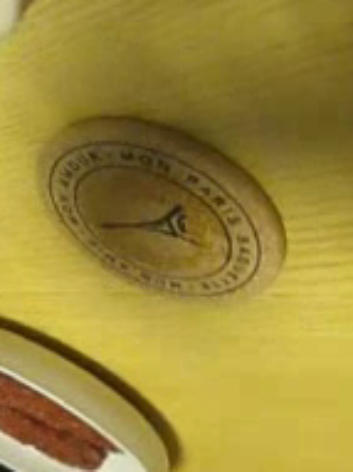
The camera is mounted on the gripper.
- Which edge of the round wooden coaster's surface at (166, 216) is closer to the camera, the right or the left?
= right
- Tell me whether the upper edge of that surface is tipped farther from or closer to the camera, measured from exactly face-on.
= closer
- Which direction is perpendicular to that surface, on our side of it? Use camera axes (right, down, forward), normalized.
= [-0.40, 0.71, -0.57]
